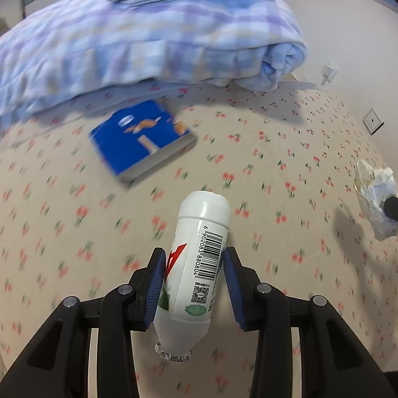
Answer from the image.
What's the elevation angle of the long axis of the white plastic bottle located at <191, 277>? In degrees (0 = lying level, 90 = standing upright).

8°

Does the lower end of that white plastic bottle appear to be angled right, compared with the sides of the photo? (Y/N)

N

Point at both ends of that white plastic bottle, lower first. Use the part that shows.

<172, 360> and <209, 191>

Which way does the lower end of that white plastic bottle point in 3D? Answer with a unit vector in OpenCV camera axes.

[-0.20, 0.92, -0.34]

